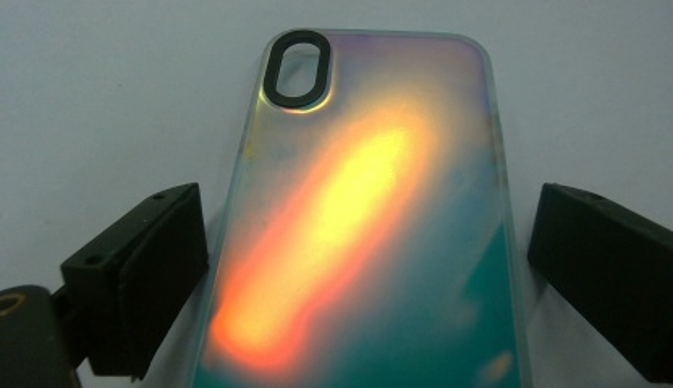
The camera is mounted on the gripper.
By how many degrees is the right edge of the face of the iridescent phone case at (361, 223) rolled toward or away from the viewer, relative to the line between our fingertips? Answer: Toward by 1°
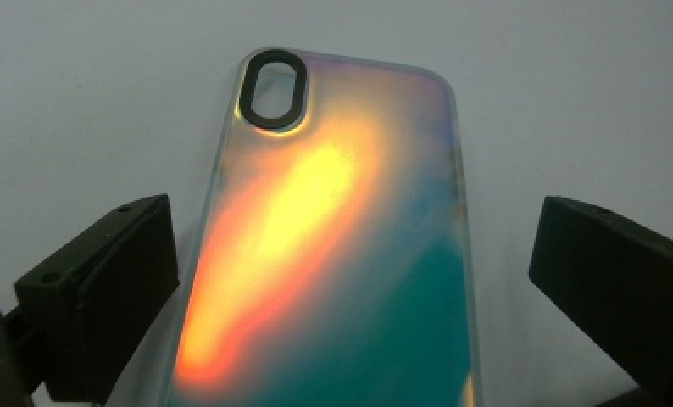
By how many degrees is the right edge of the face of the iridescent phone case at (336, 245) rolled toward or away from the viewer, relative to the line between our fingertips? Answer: Away by 6°
